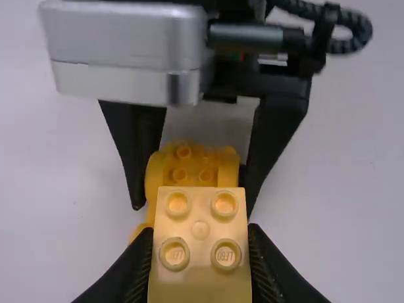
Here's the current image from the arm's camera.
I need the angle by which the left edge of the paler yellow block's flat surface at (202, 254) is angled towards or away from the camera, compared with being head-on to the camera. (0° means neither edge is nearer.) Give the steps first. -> Normal (right, down, forward): x=0.00, y=-0.46, z=-0.89
Result: 0°
